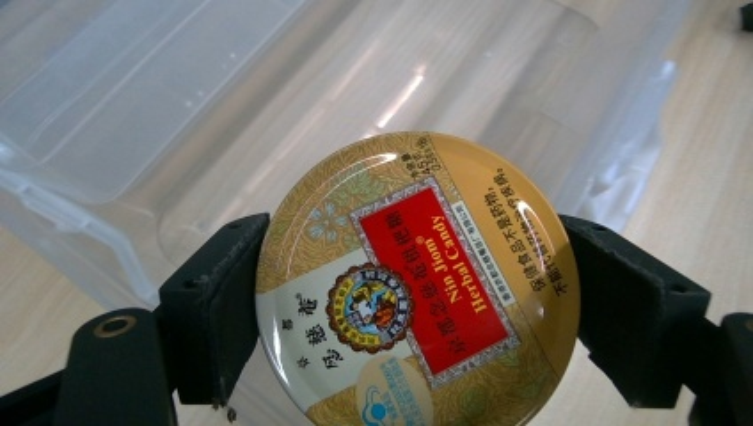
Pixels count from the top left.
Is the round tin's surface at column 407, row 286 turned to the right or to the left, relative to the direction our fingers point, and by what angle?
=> 2 deg to the right.
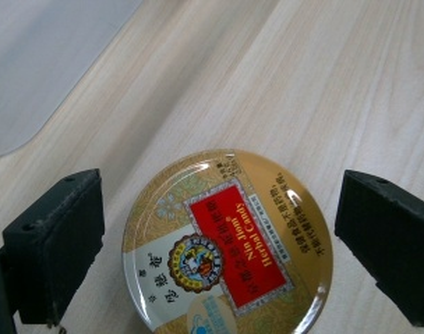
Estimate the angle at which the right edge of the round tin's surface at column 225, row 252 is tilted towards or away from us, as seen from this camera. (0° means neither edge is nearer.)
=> 7 deg away from us.
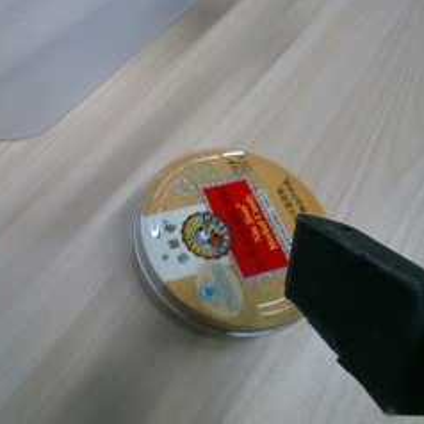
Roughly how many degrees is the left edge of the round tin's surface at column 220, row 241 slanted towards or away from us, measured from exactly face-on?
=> 19 deg towards us.
